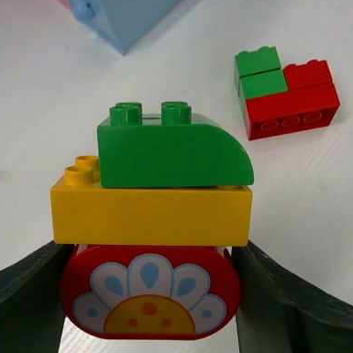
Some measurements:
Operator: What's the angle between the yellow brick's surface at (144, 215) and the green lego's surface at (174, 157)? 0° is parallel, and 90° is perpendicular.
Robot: 4 degrees
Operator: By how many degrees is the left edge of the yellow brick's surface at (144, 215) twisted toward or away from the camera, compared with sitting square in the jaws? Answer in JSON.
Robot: {"direction": "away", "degrees": 1}
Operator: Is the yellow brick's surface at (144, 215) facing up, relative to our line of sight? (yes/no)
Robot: No
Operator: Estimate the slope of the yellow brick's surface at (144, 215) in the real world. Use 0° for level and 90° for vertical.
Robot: 36 degrees
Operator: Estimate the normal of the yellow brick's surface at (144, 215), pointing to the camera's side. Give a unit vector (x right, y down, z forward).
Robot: (0.02, 0.24, -0.97)
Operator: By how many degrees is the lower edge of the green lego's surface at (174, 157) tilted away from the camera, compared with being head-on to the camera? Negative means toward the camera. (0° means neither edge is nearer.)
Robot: 8
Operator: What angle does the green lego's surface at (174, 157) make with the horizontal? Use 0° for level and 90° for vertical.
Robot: 33 degrees
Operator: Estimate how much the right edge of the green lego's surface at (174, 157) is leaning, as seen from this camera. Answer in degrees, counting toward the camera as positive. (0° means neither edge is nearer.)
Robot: -3
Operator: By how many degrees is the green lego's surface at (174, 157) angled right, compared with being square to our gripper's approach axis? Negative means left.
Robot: 2
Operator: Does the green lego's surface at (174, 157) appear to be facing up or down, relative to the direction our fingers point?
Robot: Up
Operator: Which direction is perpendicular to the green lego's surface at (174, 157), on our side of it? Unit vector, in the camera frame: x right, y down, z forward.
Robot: (0.06, 0.18, -0.98)
